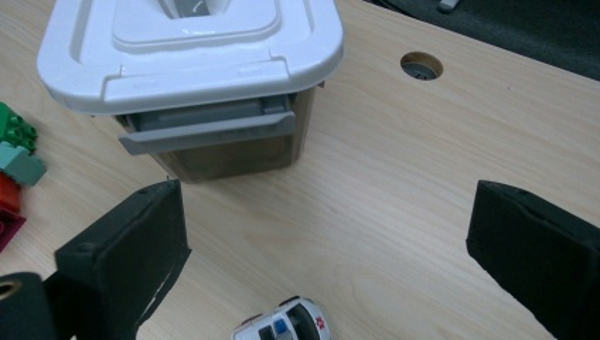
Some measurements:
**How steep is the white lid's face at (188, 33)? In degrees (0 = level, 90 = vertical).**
0 degrees.

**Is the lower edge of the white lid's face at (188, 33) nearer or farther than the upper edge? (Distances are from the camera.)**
Nearer.

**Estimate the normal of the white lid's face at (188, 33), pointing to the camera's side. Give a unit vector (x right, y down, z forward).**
[0.02, -0.51, -0.86]

